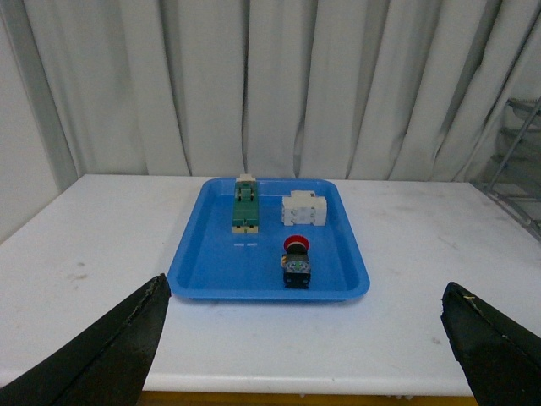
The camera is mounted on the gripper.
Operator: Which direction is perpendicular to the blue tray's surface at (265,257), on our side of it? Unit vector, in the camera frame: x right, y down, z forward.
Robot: (0.02, -0.86, -0.51)
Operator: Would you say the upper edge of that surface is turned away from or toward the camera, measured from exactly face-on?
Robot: away from the camera
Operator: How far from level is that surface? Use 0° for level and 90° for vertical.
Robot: 0°
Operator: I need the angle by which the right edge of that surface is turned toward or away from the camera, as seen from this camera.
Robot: away from the camera by 1°
